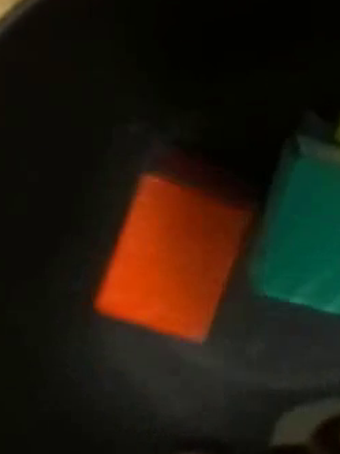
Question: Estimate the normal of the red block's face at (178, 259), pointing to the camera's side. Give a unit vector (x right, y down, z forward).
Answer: x=-0.06, y=0.26, z=-0.96

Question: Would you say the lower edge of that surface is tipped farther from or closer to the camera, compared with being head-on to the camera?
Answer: Farther.

